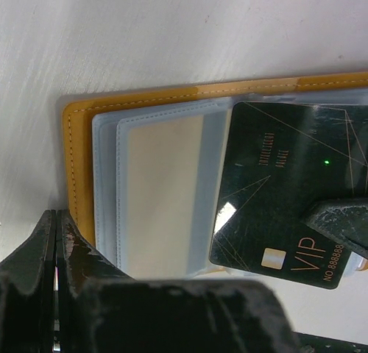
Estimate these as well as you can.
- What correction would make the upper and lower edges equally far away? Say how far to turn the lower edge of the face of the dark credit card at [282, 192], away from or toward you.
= turn it toward me by 22°
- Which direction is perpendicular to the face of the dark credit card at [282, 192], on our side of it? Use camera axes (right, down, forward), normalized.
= x=-0.05, y=0.33, z=-0.94
